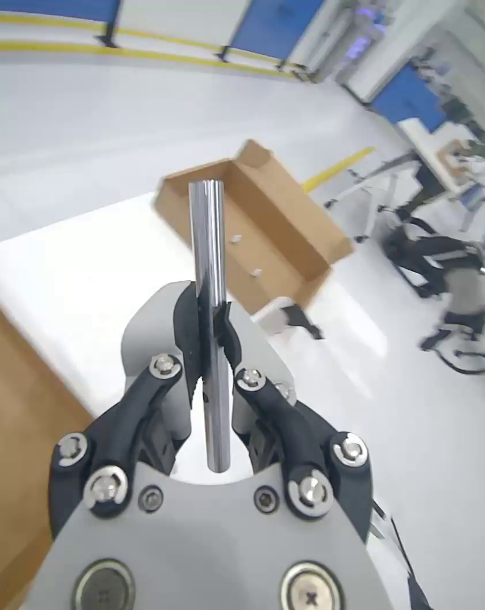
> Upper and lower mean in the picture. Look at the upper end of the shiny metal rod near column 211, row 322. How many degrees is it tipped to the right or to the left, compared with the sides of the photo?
3° to the left
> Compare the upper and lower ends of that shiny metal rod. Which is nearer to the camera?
The upper end
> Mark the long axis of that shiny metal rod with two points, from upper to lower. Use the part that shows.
column 205, row 180 and column 218, row 472
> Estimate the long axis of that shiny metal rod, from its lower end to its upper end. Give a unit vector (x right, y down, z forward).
(-0.02, -0.97, -0.24)
